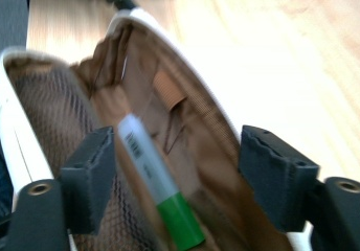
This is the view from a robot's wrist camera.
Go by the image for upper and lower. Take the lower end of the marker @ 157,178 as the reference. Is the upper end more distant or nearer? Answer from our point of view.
More distant

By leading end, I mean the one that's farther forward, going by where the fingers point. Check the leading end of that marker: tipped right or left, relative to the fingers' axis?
Left

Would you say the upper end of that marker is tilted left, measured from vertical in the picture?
Yes

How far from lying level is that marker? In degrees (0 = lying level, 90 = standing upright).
7 degrees

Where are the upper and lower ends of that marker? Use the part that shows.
124,117 and 194,247

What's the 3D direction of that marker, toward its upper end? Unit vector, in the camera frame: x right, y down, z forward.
(-0.51, -0.76, 0.40)

